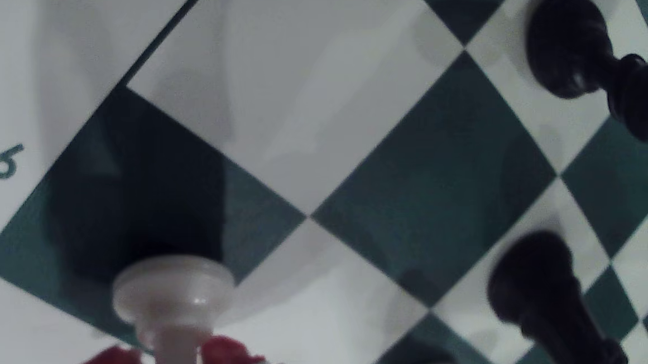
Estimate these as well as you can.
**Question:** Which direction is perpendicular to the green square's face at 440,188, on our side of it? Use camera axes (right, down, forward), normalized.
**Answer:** [0.31, 0.51, -0.80]

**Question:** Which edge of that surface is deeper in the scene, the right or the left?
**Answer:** Right.

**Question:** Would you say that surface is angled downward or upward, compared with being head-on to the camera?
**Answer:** Down.

